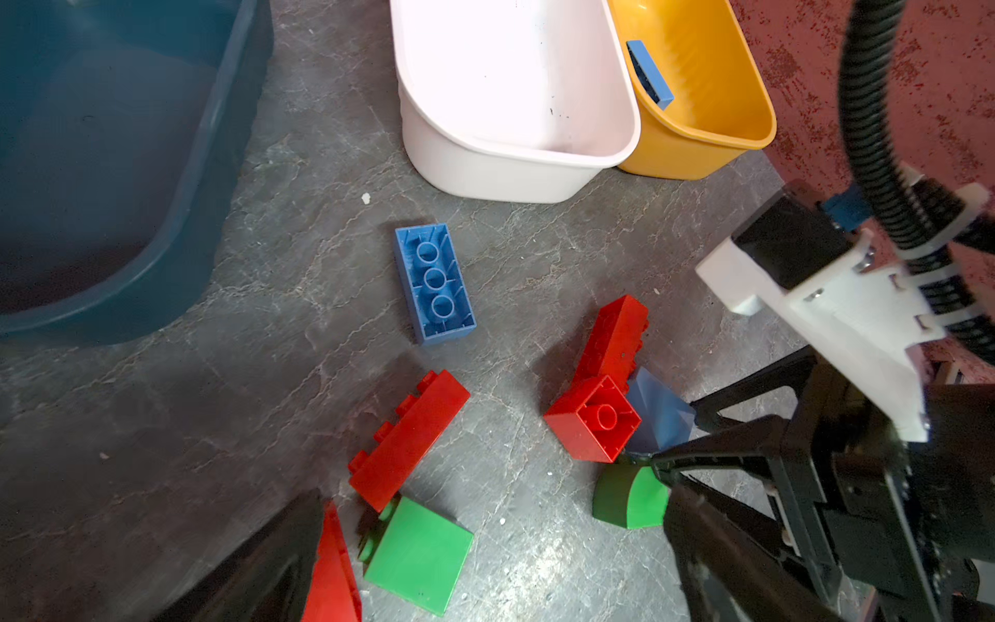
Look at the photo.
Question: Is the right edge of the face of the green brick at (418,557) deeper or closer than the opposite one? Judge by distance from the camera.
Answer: deeper

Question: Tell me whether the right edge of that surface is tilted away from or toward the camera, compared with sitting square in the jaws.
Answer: away

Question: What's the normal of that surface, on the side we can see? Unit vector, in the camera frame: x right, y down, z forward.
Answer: x=0.34, y=-0.27, z=-0.90

